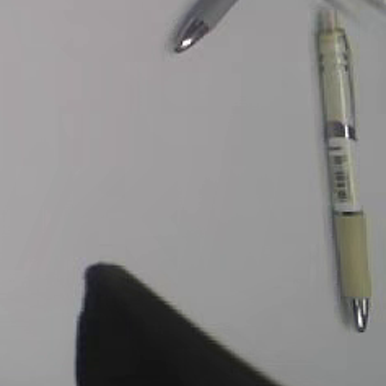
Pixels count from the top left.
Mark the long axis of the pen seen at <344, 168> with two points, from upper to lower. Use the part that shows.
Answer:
<329, 11> and <359, 331>
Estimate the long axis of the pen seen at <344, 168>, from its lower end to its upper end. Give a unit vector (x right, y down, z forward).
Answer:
x=-0.06, y=-1.00, z=-0.06
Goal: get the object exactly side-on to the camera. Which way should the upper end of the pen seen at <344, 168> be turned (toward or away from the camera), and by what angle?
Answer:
turn it away from the camera by 2°
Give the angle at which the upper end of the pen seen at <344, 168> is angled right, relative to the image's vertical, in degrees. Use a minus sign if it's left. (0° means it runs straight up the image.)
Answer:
-5
